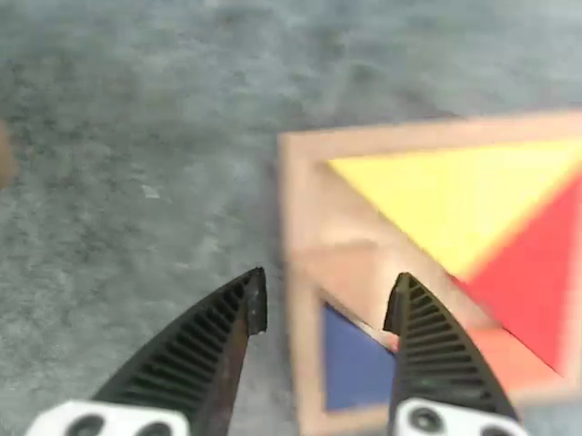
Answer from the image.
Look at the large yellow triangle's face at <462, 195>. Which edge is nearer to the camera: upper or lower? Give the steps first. Normal (right, down, forward): [0.10, 0.26, -0.96]
Result: the upper edge
